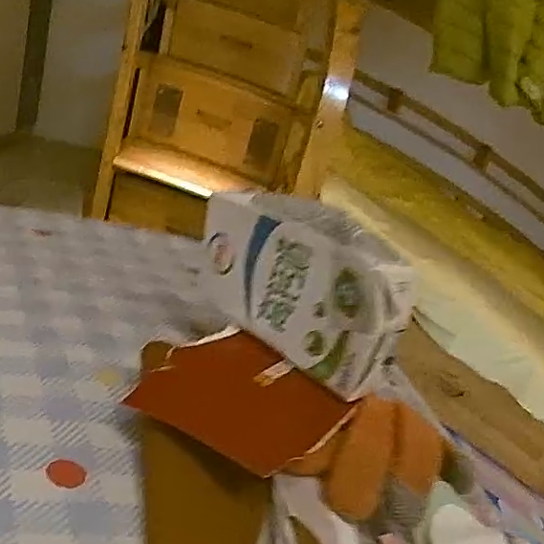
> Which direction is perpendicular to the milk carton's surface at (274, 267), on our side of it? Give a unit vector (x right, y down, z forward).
(-0.51, 0.03, -0.86)
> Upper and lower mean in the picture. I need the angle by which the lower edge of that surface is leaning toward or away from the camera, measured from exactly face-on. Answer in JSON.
{"direction": "away", "degrees": 1}
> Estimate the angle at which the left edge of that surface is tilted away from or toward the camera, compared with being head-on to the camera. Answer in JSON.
{"direction": "away", "degrees": 30}
